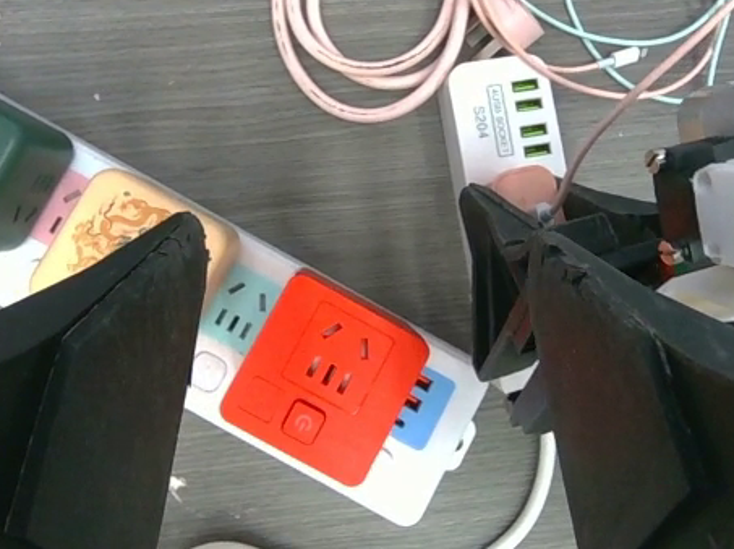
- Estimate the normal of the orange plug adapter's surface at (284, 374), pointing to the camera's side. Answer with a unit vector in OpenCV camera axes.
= x=0.09, y=0.04, z=-1.00
